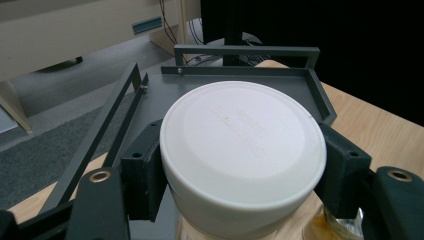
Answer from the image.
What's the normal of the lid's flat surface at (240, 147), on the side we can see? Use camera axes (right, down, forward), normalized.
[0.05, -0.70, -0.71]
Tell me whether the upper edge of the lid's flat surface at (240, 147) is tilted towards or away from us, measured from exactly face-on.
Away
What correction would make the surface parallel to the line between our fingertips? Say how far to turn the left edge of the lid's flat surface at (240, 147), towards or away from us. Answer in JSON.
{"turn": "away", "degrees": 3}
